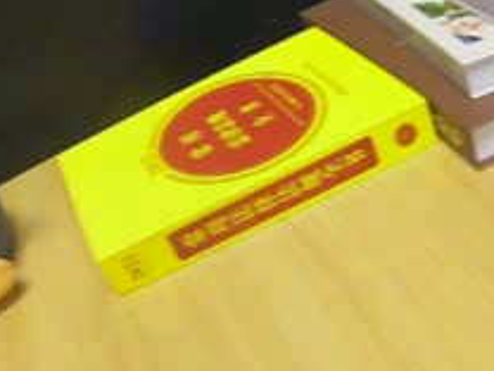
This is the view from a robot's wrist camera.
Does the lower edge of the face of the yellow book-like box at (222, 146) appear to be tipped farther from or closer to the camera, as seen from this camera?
Closer to the camera

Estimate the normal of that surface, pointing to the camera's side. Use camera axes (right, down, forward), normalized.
(-0.34, -0.75, -0.56)

